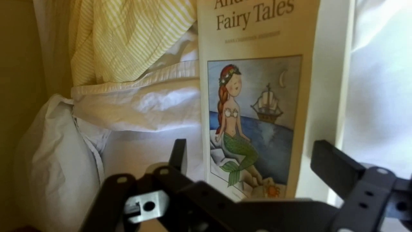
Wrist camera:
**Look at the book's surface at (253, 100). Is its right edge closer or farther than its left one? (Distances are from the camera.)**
Closer

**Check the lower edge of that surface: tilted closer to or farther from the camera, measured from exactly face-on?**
Farther from the camera

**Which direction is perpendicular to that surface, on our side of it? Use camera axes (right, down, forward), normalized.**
(-0.79, 0.16, -0.59)

